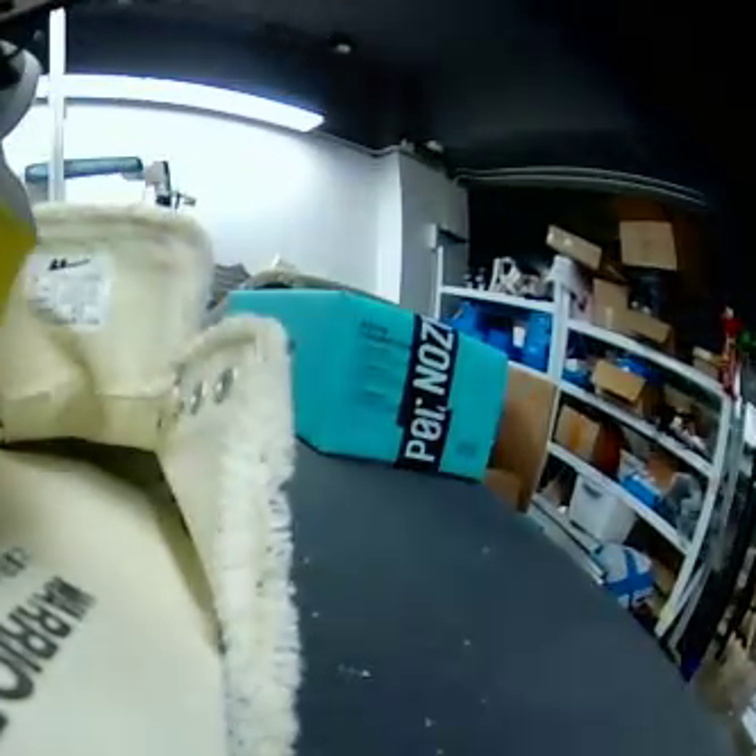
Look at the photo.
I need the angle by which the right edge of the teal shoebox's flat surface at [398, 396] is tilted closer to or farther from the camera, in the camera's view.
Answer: farther by 34 degrees
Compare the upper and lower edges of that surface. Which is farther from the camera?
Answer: lower
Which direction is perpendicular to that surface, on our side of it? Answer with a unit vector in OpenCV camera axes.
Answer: x=0.52, y=0.19, z=-0.83
